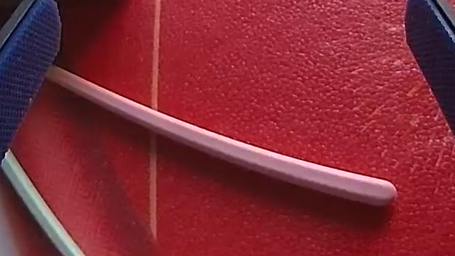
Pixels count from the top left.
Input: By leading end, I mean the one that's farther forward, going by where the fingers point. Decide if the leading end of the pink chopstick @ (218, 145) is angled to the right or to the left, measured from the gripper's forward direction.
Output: Left.
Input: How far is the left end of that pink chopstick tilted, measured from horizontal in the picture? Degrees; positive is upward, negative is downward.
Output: 20
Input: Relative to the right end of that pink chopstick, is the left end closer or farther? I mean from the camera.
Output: Farther.
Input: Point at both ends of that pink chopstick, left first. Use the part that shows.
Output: (49, 70) and (395, 196)
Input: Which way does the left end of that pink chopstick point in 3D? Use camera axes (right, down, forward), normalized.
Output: x=-0.88, y=-0.32, z=0.36
